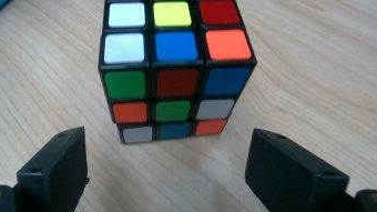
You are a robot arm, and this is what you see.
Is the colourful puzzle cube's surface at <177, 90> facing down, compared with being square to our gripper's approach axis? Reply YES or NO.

YES

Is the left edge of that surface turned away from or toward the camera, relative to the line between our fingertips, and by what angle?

3 degrees toward

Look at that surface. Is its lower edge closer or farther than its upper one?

farther

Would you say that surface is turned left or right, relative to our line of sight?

right

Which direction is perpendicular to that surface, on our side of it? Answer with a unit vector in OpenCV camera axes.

x=0.15, y=0.80, z=-0.58

